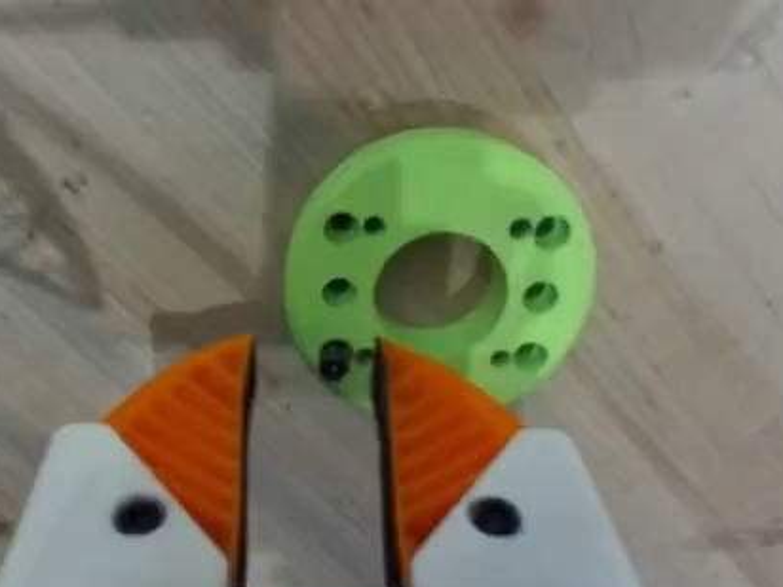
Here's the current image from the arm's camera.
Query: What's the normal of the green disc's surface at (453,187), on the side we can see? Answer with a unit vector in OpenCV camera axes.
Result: (0.11, 0.40, -0.91)
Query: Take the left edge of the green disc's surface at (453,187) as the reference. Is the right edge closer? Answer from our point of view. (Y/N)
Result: N
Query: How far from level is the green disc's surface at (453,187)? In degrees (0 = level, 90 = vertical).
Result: 2 degrees
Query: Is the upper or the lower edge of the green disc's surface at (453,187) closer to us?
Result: upper
